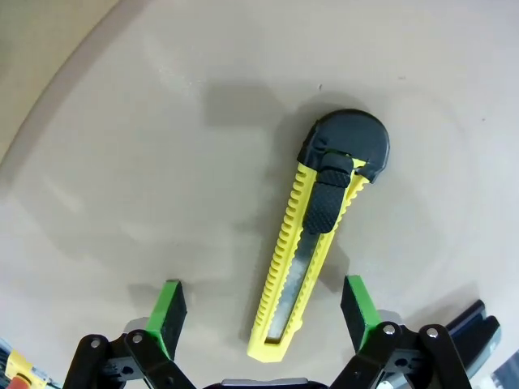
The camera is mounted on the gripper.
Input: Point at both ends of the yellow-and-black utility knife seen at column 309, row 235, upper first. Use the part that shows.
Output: column 352, row 107 and column 258, row 360
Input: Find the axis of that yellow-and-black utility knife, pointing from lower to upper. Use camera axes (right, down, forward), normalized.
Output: (0.24, -0.90, -0.36)
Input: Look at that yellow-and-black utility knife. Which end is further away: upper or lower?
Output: Lower
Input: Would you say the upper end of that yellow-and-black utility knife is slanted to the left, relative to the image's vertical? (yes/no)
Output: No
